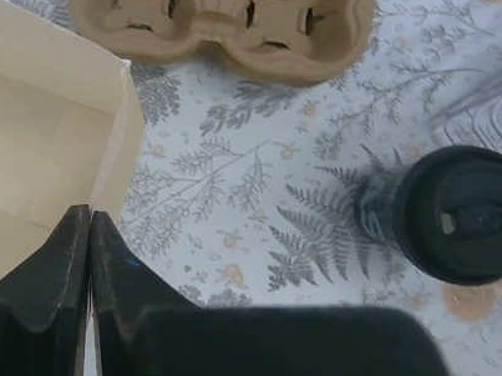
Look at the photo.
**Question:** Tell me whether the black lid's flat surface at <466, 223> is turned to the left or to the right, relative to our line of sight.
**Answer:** To the right

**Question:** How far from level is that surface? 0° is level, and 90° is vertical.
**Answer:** 2 deg

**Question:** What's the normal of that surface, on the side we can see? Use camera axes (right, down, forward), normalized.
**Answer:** x=0.29, y=0.04, z=-0.96

